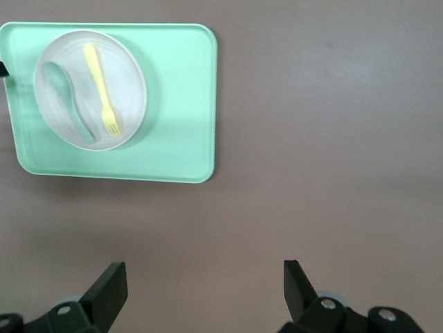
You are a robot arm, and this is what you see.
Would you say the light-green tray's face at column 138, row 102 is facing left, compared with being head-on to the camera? Yes.
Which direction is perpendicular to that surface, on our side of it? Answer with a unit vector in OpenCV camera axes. (-0.09, 0.25, -0.96)
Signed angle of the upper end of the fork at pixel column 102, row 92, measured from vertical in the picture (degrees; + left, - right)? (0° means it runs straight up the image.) 16
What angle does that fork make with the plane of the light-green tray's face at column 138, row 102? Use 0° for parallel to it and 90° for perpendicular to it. 1°.
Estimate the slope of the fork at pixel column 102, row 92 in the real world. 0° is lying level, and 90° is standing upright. 1°.
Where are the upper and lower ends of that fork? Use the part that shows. column 87, row 43 and column 115, row 137
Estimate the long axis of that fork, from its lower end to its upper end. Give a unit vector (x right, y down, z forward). (-0.21, -0.96, -0.21)
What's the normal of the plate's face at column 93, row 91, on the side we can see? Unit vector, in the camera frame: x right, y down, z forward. (-0.06, 0.25, -0.97)
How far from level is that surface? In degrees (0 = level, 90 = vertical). 2°.
